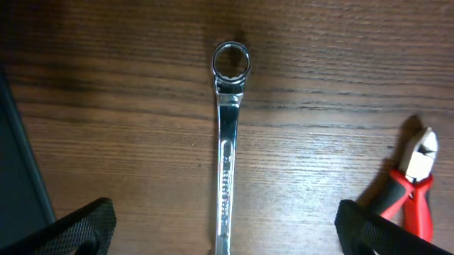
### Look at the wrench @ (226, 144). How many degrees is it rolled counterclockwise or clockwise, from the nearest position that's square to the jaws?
Clockwise by 2°.

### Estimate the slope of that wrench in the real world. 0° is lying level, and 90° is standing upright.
0°.

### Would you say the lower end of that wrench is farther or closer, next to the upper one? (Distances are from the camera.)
Farther.

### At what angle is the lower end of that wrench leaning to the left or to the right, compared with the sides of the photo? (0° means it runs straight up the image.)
To the left by 3°.

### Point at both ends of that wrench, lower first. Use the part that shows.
(222, 254) and (231, 41)

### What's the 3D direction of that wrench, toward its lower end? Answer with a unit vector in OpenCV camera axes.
(-0.04, 0.91, 0.42)

